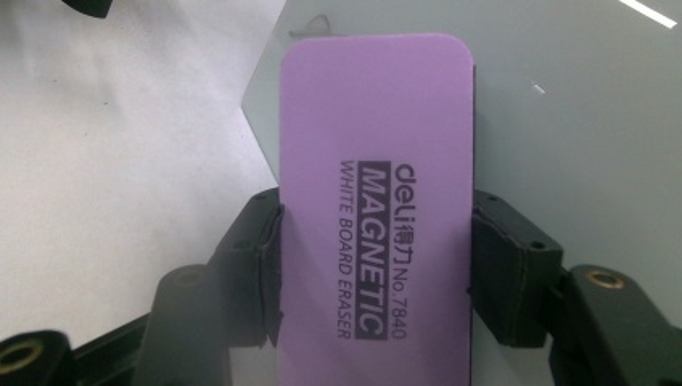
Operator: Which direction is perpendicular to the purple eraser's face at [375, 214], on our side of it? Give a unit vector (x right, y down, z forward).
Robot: x=-0.13, y=0.03, z=-0.99
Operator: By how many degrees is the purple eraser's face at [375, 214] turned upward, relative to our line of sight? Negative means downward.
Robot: -5
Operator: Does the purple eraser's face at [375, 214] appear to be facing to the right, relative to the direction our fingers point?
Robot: no
